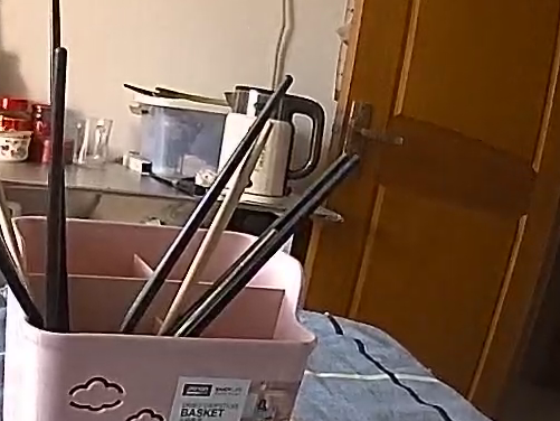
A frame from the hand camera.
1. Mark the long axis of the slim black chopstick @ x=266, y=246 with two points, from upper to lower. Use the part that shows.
x=355, y=152 and x=177, y=340
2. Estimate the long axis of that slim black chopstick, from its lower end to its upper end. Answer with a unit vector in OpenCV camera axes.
x=0.68, y=-0.72, z=0.13
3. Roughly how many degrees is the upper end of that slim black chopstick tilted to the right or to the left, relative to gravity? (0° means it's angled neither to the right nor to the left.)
To the right by 32°
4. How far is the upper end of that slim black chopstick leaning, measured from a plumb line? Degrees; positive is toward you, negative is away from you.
-18
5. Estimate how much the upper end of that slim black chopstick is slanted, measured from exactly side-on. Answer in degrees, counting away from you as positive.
5
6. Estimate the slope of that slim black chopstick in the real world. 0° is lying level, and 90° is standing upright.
55°
